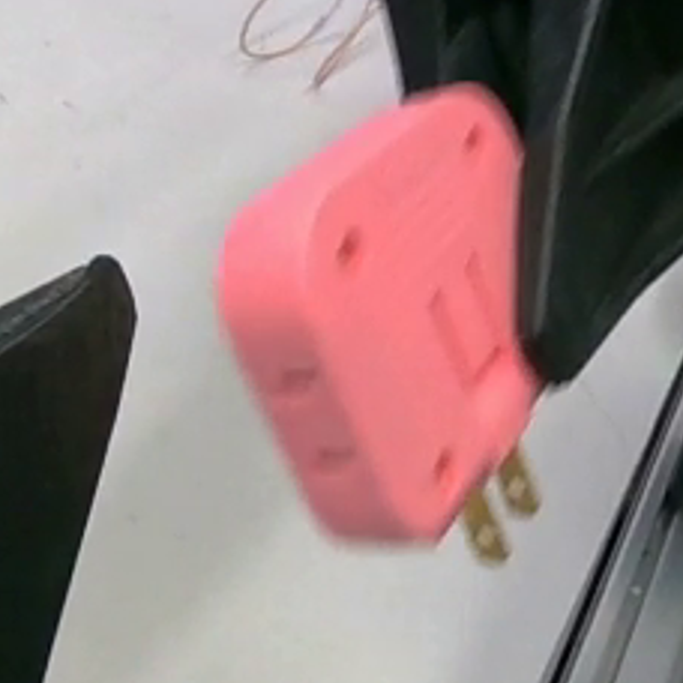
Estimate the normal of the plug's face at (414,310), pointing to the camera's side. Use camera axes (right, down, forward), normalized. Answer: [0.76, -0.08, -0.65]
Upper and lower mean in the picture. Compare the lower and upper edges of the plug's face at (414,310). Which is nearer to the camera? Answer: the lower edge
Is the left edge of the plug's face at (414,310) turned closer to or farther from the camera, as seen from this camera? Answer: closer to the camera
